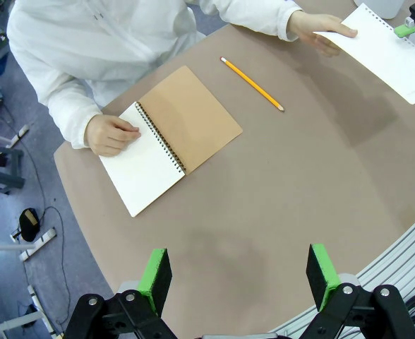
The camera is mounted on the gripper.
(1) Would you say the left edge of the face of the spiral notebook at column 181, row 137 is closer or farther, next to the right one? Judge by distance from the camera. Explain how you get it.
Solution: Normal (right, down, forward): [-0.19, -0.17, -0.97]
Result: Farther.
